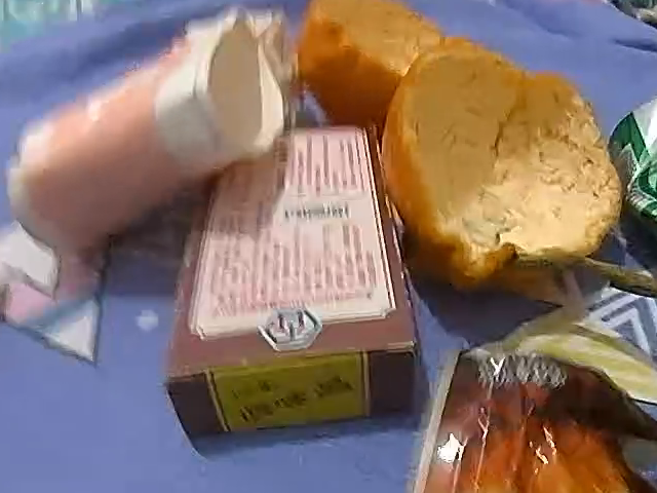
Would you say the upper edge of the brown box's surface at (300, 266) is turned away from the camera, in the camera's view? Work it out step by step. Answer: Normal (right, down, forward): (-0.05, -0.80, -0.60)
Result: yes
